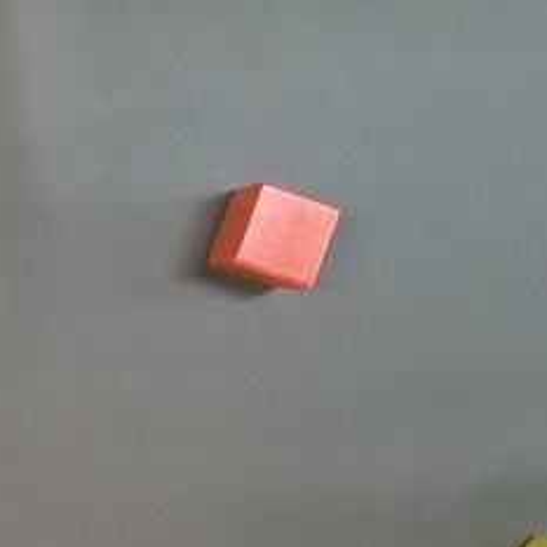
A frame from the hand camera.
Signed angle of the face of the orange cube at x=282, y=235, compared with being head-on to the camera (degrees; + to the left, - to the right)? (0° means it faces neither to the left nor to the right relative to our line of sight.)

-23

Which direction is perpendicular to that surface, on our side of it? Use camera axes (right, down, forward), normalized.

[0.39, 0.01, -0.92]

